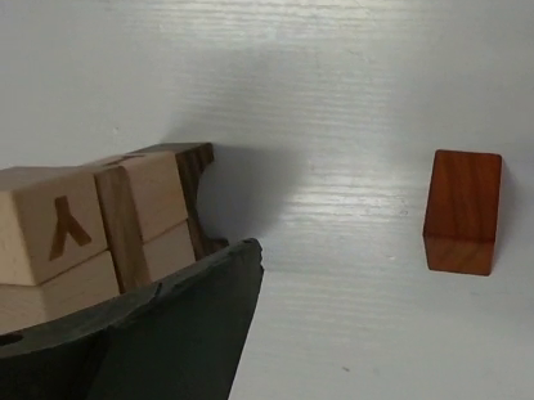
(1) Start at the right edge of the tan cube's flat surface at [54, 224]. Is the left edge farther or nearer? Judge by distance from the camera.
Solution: Nearer.
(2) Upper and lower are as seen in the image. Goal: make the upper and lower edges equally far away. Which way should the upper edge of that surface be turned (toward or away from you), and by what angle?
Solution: Turn it away from me by 2°.
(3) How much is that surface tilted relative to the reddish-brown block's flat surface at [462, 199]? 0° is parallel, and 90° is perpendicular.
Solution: 85°.
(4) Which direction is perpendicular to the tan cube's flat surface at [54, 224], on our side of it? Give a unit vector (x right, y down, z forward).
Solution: [0.88, 0.00, -0.47]
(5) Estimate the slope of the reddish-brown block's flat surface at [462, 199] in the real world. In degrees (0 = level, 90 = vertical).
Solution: 44°.
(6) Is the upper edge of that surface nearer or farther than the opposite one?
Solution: Farther.
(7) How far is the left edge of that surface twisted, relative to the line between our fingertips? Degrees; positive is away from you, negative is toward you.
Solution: 4
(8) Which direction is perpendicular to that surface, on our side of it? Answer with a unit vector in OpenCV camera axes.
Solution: [-0.34, -0.45, -0.83]
